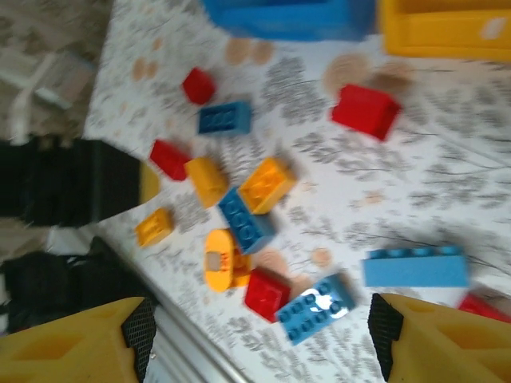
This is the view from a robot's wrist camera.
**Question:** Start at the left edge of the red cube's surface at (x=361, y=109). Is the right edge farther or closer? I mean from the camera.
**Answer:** Closer

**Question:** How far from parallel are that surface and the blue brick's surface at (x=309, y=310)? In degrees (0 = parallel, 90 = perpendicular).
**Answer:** 2 degrees

